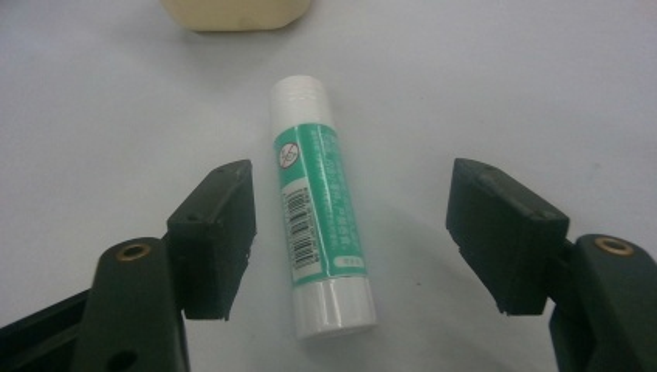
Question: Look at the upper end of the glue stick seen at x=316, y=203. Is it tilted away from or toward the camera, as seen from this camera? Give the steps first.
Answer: Ends: upper x=296, y=75; lower x=337, y=335
Axis, lower to upper (right, down, forward): (-0.16, -0.88, 0.44)
Result: away

